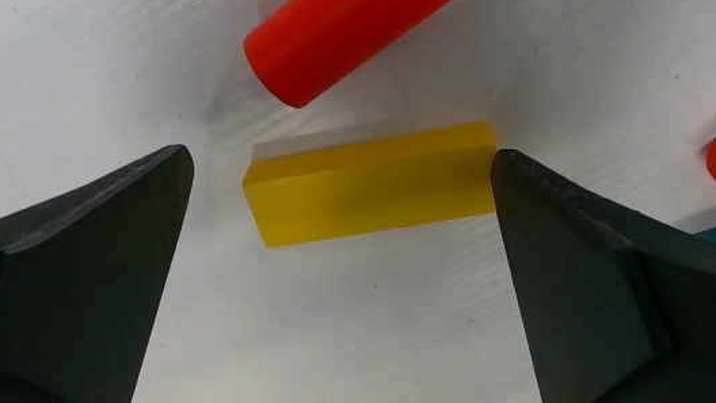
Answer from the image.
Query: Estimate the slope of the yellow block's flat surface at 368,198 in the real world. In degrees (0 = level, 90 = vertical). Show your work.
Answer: Normal (right, down, forward): (-0.01, 0.59, -0.81)
Up: (-0.03, 0.60, -0.80)
Result: 1 degree
